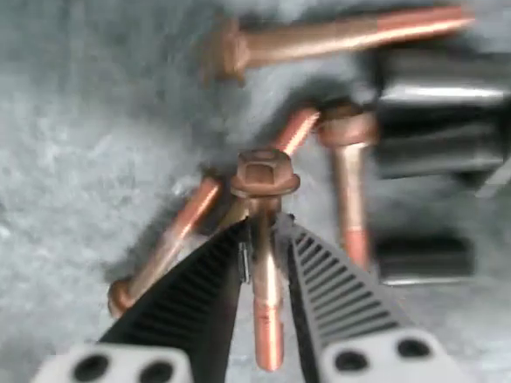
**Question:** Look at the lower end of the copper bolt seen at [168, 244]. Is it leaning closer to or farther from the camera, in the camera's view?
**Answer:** farther

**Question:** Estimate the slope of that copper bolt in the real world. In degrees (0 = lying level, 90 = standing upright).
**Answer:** 4°

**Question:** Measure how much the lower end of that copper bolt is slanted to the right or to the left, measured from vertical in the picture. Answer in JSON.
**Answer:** {"direction": "left", "degrees": 38}

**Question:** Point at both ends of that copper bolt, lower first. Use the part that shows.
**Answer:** [112, 315] and [218, 181]

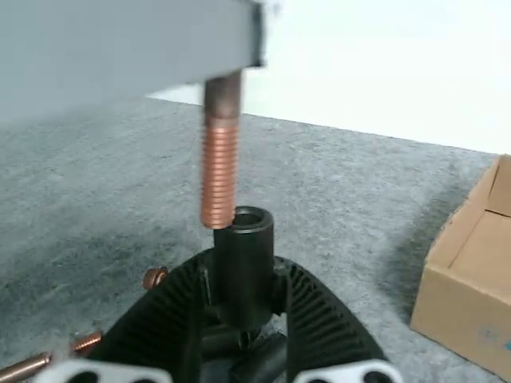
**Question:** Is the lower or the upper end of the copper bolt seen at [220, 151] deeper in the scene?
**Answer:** the lower end

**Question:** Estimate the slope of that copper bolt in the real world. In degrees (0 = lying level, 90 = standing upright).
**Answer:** 77°

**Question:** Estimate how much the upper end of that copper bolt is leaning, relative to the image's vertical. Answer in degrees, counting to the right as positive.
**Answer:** 3

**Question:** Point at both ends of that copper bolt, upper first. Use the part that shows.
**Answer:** [224, 69] and [215, 228]

